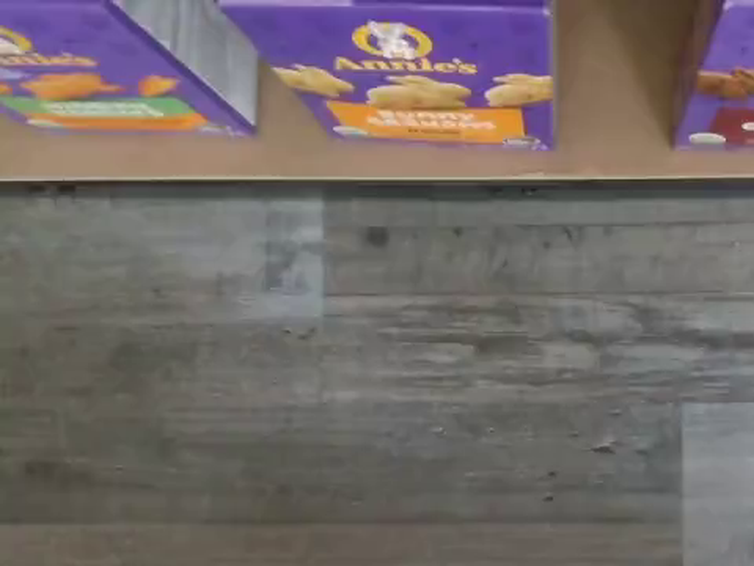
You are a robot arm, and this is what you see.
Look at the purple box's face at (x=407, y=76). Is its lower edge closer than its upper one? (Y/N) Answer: N
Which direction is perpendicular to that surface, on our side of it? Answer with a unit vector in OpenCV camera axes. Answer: [-0.06, 0.99, -0.13]
